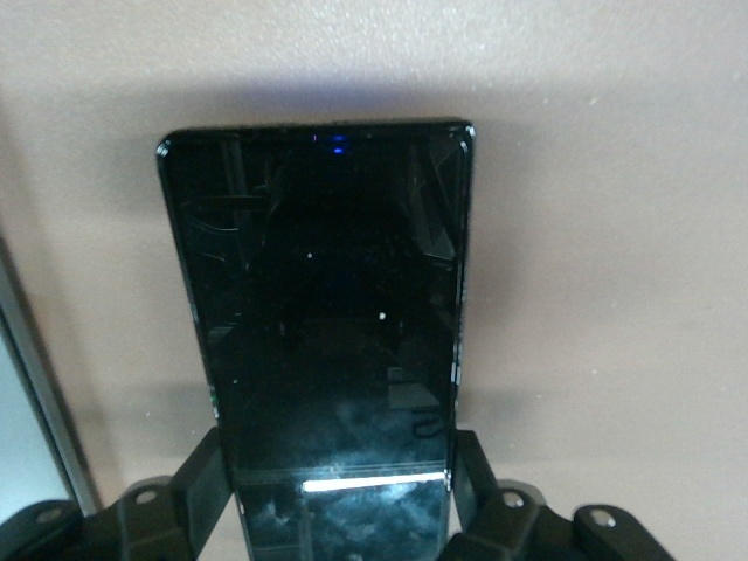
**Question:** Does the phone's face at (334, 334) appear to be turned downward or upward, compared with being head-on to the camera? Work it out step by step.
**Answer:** Normal (right, down, forward): [0.03, 0.41, -0.91]
Result: Downward.

